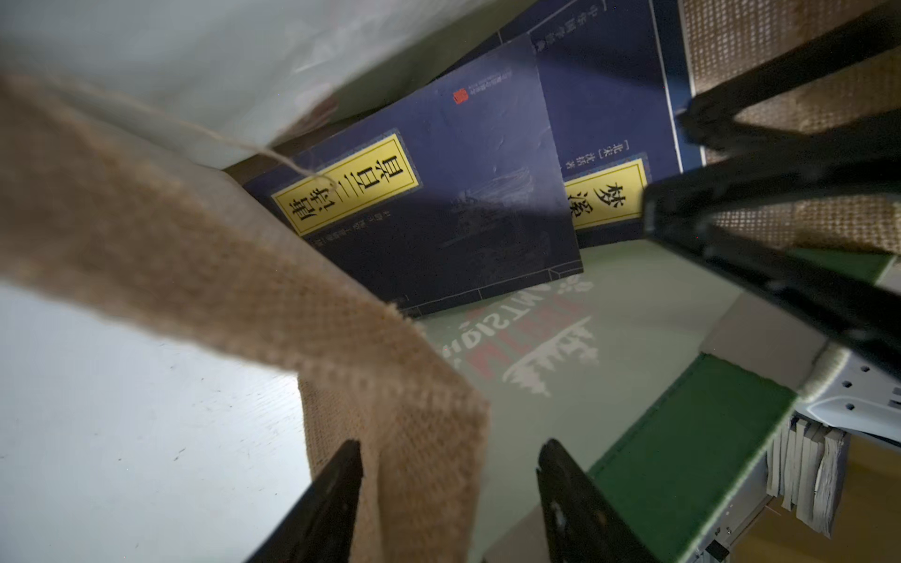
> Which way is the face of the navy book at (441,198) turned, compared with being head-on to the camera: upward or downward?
downward
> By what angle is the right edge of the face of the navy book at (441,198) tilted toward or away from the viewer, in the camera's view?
toward the viewer by 8°
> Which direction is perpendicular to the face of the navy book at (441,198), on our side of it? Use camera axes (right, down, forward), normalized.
x=-0.10, y=0.55, z=-0.83
